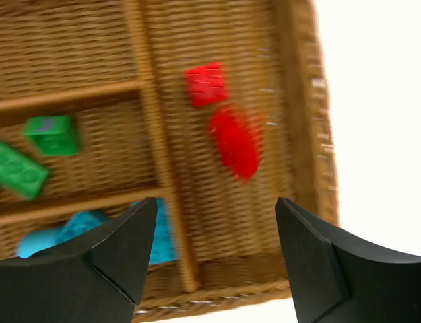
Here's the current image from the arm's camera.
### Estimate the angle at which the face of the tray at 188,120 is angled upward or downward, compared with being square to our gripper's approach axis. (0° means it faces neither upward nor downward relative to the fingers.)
42 degrees up

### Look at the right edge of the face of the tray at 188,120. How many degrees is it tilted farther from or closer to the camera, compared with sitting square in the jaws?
1 degree closer

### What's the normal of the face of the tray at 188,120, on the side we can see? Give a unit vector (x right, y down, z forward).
(-0.05, 0.12, -0.99)

